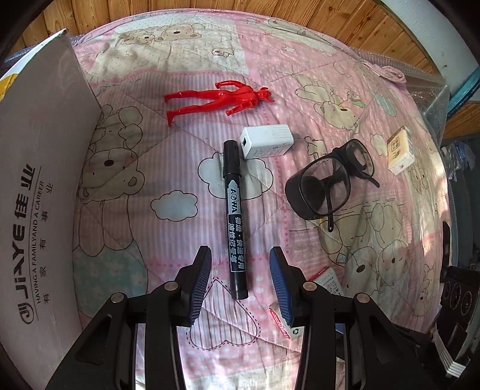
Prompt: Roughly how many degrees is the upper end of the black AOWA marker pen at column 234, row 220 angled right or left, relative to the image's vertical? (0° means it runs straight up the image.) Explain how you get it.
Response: Ends: upper column 229, row 140; lower column 239, row 299
Result: 4° left

